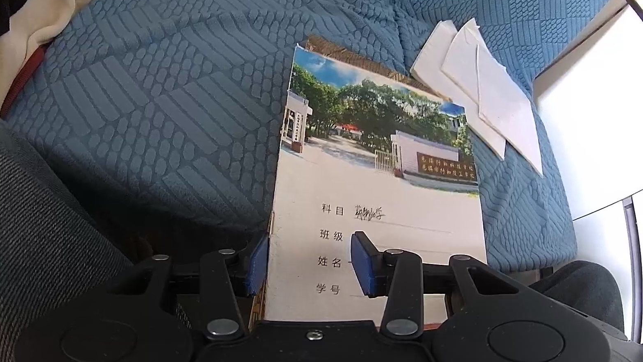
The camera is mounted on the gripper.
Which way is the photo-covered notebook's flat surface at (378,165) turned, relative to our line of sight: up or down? Up
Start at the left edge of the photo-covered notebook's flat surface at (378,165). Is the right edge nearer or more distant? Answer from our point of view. More distant
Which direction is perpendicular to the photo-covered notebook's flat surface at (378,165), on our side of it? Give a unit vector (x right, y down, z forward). (0.40, -0.36, -0.84)
